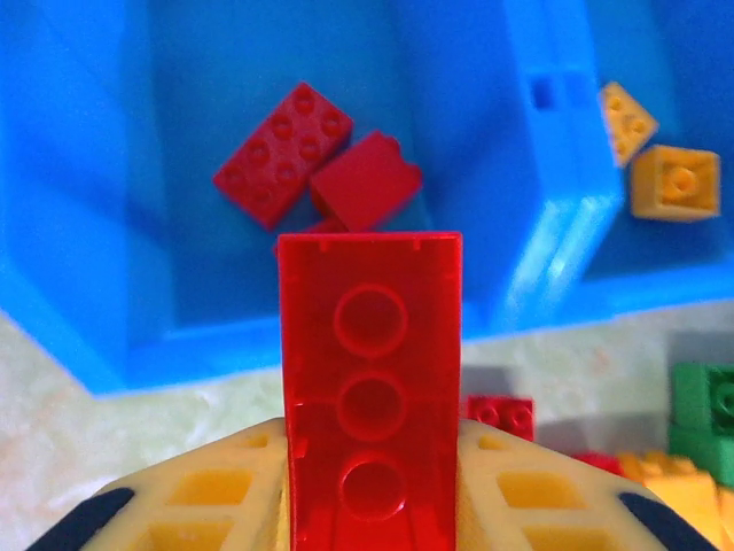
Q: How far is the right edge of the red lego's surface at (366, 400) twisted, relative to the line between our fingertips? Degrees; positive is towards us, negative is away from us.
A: -1
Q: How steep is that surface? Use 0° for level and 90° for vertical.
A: 10 deg
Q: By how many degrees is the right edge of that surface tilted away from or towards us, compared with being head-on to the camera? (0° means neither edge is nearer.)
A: 0 deg
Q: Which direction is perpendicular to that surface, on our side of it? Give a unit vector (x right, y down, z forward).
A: (0.01, 0.04, -1.00)
